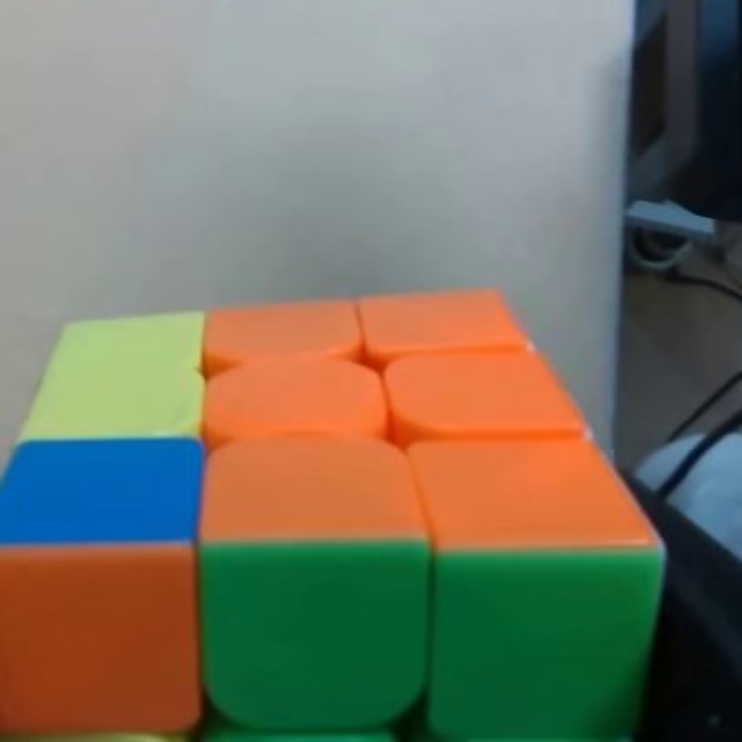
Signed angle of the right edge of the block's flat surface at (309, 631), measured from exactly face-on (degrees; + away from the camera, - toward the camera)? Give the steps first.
Normal (right, down, forward): [0.07, 0.39, -0.92]
Result: 1
